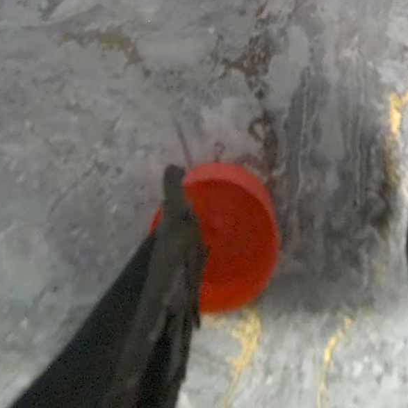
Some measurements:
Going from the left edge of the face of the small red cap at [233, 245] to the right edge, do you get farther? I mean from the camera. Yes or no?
No.
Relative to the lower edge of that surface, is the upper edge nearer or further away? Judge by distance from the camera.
Nearer.
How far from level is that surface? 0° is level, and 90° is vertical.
5°.
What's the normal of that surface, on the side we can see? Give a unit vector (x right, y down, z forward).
[-0.20, 0.42, -0.88]
